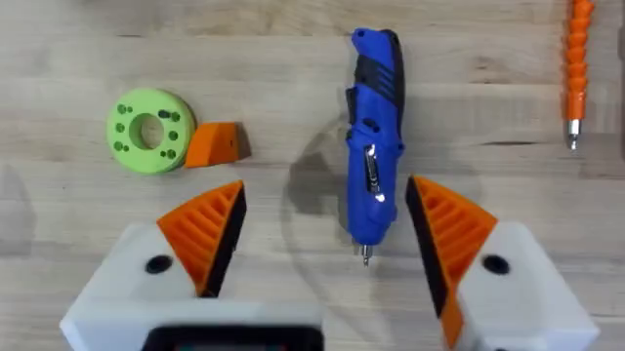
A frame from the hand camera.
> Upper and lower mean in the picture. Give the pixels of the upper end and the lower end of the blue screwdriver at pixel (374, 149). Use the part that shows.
(381, 28) and (367, 265)
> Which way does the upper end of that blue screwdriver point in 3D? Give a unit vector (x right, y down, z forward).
[0.05, -1.00, -0.05]
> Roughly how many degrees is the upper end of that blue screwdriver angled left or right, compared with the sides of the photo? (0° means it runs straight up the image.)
right by 3°
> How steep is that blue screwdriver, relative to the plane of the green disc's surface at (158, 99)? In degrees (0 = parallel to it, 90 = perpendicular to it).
3°
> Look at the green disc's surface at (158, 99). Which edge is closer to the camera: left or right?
the right edge
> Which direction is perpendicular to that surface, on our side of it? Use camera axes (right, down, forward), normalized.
[-0.10, 0.10, -0.99]
